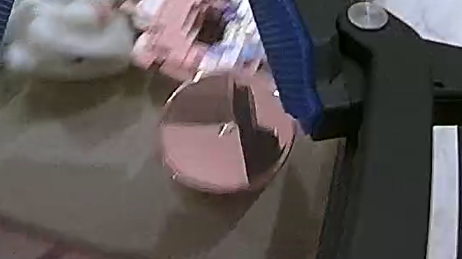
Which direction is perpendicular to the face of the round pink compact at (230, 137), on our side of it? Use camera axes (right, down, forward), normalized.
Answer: [-0.01, -0.15, -0.99]
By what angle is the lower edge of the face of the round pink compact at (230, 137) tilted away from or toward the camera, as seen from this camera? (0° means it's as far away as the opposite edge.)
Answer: 8° toward the camera
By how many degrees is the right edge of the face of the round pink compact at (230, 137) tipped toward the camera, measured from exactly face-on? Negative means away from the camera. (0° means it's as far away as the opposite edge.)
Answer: 1
